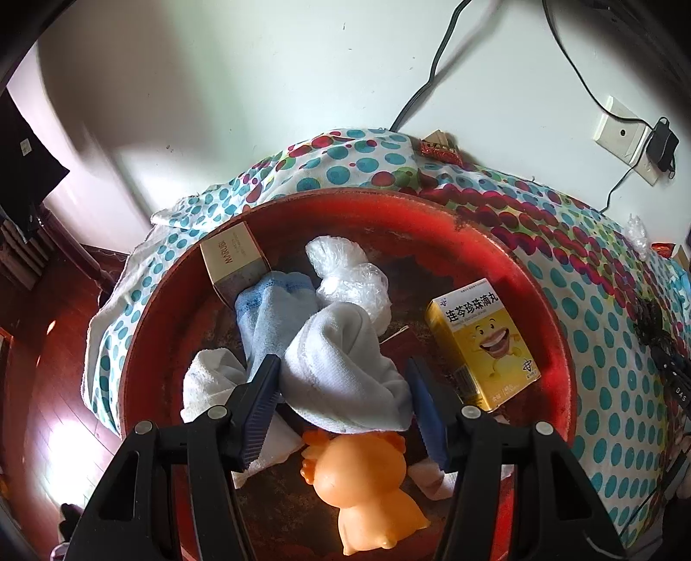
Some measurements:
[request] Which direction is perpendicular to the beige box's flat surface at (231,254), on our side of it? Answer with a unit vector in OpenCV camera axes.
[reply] [-0.03, -0.52, -0.85]
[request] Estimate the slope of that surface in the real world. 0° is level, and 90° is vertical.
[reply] 2°
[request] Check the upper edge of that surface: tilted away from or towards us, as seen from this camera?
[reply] Away
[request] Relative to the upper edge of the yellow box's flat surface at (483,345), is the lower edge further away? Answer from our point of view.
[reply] Nope
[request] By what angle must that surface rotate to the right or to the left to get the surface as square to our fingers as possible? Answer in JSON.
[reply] {"turn": "right", "degrees": 4}
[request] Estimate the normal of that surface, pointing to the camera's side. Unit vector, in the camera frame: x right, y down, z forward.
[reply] [-0.03, -0.53, -0.85]
